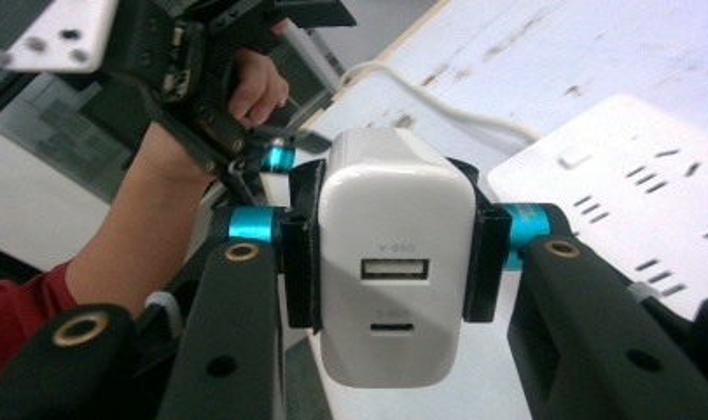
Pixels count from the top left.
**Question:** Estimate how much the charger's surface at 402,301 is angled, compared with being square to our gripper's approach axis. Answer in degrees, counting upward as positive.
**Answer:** -1

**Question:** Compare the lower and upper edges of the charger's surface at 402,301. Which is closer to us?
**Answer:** The upper edge

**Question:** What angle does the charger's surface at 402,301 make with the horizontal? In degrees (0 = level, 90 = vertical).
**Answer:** 71°

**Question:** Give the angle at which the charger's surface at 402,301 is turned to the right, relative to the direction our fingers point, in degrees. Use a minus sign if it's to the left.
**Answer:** -2

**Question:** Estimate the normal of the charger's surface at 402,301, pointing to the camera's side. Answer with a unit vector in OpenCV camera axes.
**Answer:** [-0.01, 0.33, -0.94]

